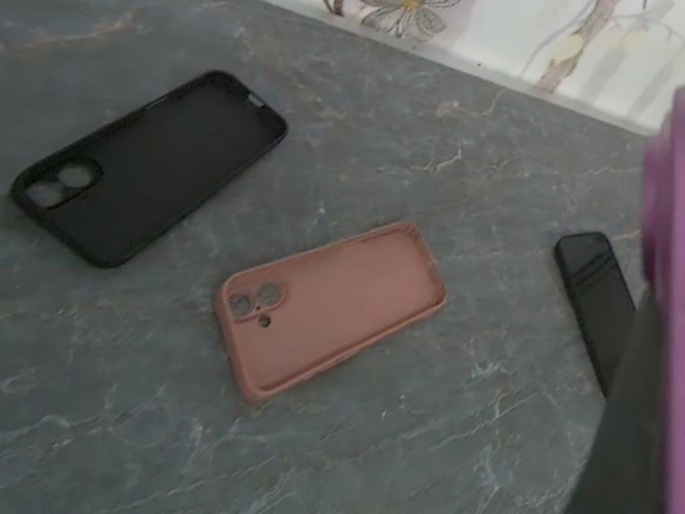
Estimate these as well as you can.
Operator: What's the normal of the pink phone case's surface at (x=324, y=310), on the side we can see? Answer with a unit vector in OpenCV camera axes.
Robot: [0.42, -0.49, -0.77]
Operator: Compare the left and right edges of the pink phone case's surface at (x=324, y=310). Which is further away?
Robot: The right edge.
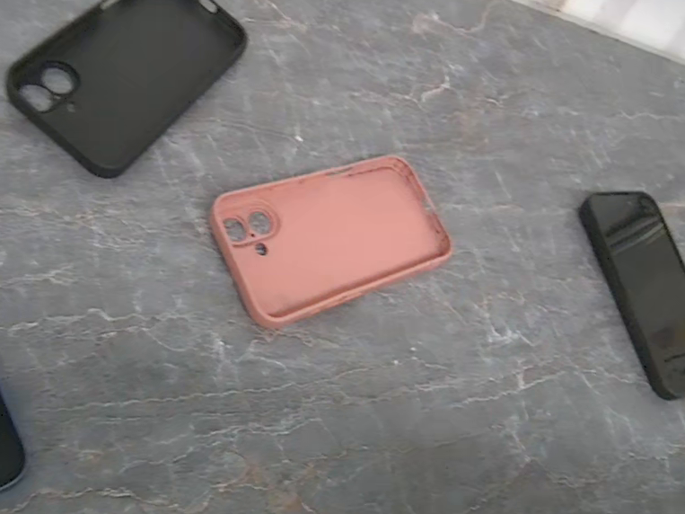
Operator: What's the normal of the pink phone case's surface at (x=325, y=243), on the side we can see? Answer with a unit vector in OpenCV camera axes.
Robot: [0.45, -0.51, -0.73]
